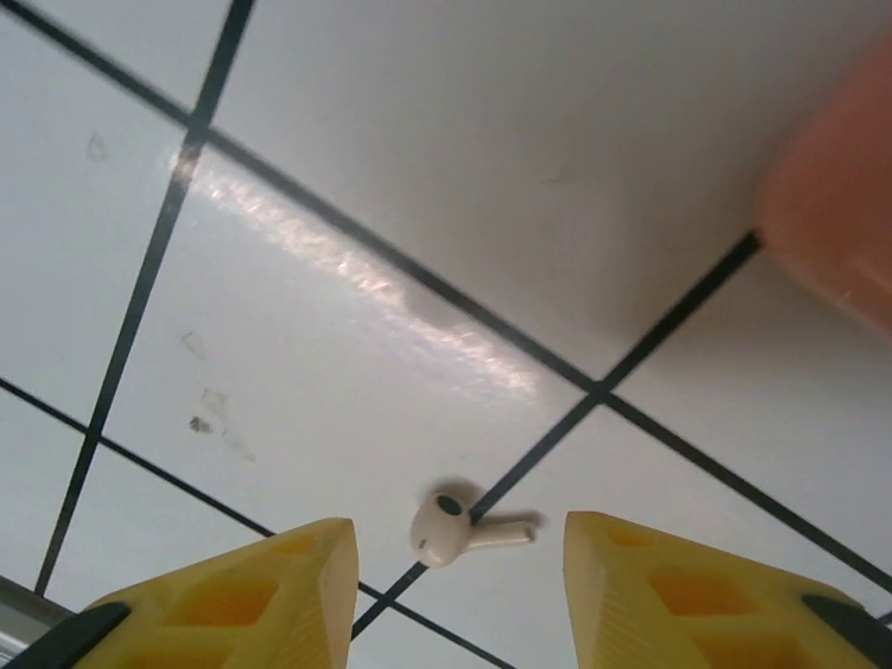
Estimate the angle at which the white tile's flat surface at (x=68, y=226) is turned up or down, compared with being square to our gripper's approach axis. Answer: down by 3 degrees
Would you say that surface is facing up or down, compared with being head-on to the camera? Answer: down
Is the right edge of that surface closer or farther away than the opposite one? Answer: closer
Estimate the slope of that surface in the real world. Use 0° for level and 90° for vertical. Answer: 0 degrees
